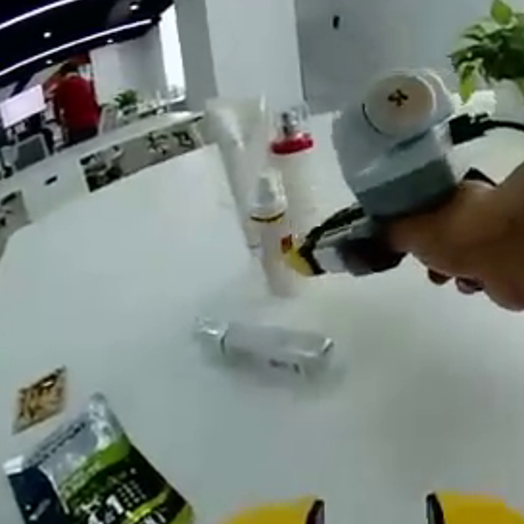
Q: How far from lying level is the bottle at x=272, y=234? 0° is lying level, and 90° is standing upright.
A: 87°
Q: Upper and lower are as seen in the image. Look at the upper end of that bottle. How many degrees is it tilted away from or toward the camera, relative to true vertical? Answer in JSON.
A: {"direction": "none", "degrees": 0}
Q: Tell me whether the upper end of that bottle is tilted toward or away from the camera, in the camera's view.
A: Toward
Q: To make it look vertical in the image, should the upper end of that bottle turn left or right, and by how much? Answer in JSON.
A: {"turn": "right", "degrees": 8}
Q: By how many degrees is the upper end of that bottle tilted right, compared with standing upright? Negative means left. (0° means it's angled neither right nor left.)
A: 3
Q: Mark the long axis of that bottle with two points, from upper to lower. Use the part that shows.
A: x=264, y=170 and x=282, y=297
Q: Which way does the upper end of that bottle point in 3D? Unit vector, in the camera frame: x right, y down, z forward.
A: x=-0.16, y=-0.88, z=-0.45
